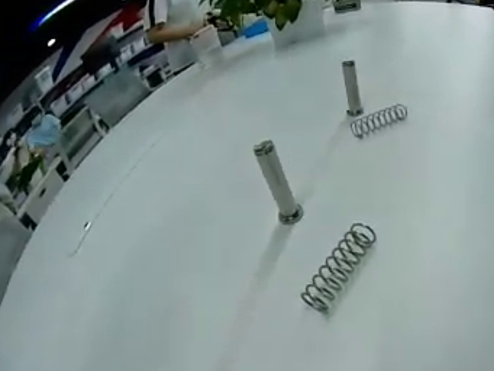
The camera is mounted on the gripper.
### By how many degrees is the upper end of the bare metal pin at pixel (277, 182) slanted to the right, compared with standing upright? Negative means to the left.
0

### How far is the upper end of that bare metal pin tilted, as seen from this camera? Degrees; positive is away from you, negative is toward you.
-35

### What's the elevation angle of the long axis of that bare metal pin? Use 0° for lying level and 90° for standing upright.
89 degrees

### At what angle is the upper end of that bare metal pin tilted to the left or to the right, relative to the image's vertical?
left by 23 degrees

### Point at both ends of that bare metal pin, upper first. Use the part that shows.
(261, 142) and (295, 222)

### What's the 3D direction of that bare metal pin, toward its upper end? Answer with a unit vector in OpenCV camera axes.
(-0.42, -0.74, -0.53)

